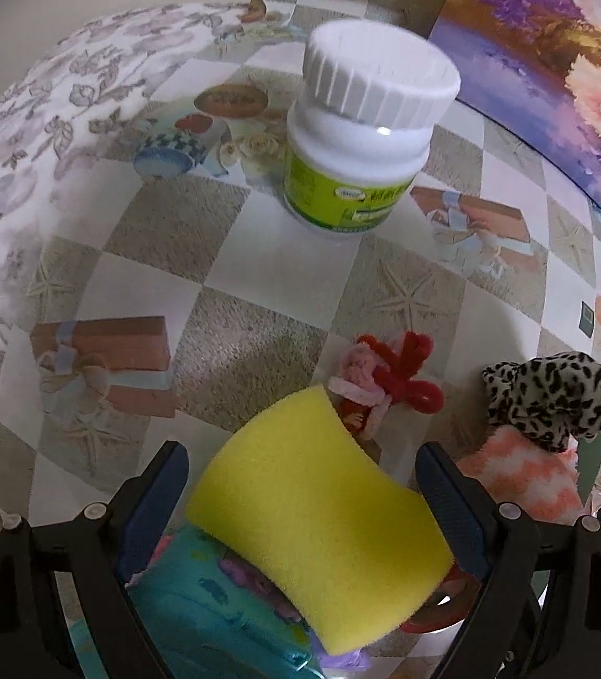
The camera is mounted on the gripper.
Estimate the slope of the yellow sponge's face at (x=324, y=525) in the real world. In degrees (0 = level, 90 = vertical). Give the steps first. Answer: Normal (right, down, forward): x=-0.07, y=-0.48, z=-0.88
Up: x=0.08, y=-0.15, z=-0.99
Result: 22 degrees
